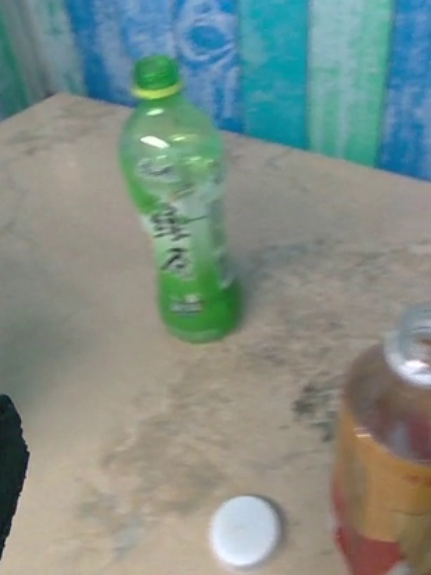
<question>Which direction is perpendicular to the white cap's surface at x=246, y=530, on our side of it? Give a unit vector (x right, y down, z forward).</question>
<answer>[-0.15, -0.71, -0.69]</answer>
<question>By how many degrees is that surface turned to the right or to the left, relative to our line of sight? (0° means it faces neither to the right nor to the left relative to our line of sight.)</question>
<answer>7 deg left</answer>
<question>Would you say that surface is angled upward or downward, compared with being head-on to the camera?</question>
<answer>up</answer>
